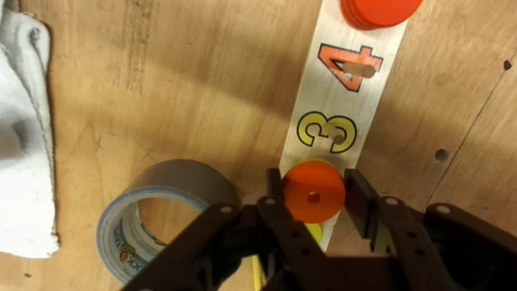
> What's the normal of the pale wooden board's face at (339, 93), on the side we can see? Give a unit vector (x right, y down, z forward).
x=-0.05, y=0.32, z=-0.95
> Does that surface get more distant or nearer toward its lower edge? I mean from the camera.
more distant
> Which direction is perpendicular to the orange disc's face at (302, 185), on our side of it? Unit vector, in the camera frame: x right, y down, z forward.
x=-0.02, y=0.21, z=-0.98
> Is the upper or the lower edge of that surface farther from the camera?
lower
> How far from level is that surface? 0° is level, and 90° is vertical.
7°
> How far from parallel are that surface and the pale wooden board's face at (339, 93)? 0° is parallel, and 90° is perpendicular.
7°
